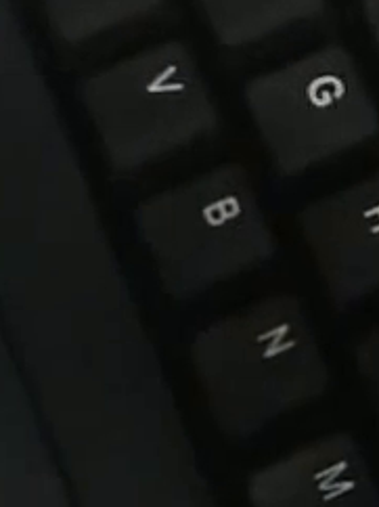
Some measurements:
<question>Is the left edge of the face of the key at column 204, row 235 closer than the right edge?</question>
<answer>nope</answer>
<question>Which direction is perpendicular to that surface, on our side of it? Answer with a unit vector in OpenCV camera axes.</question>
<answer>x=-0.37, y=-0.08, z=-0.93</answer>
